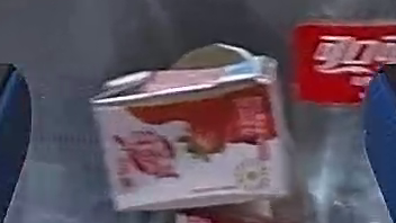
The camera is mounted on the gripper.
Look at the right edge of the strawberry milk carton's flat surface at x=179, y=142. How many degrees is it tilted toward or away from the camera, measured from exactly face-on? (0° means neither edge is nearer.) Toward by 4 degrees
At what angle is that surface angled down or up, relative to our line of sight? Down by 20 degrees
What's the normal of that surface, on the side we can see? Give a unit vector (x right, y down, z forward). (-0.03, 0.29, -0.96)
